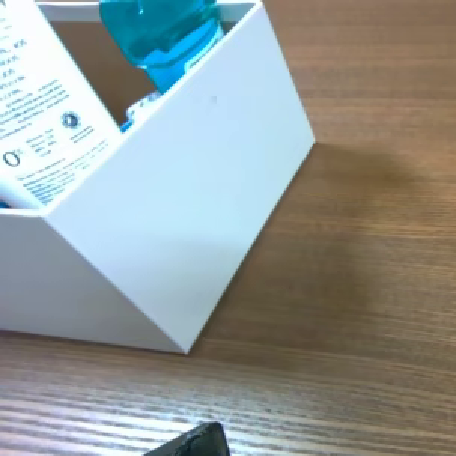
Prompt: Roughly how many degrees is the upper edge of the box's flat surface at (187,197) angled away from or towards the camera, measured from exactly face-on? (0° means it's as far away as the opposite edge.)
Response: 6° towards the camera

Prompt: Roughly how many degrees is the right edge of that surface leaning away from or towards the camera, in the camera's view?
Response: 50° away from the camera

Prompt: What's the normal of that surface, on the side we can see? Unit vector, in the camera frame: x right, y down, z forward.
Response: (0.81, 0.09, -0.59)

